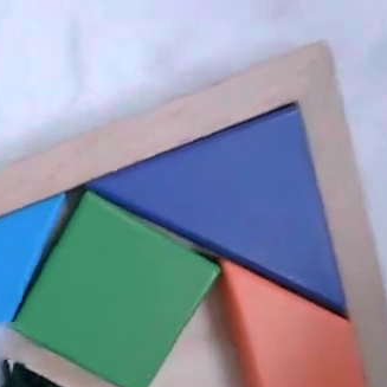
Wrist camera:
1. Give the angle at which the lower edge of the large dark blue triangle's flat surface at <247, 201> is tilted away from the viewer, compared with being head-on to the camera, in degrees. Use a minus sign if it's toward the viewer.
2
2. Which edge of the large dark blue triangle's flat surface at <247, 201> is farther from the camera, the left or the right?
right
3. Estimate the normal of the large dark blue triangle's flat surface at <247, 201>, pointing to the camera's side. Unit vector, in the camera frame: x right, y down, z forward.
[0.29, 0.01, -0.96]
